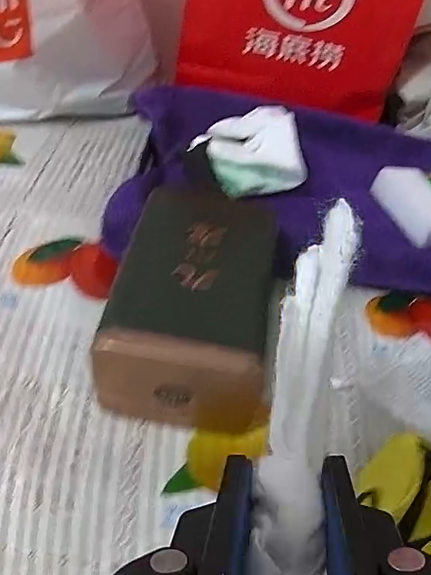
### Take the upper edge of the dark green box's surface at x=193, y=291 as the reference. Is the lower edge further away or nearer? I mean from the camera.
Nearer.

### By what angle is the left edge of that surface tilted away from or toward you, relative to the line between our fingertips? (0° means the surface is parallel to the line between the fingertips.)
Toward by 13 degrees.

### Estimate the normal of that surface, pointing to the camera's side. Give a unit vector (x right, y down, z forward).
[0.13, -0.67, -0.73]

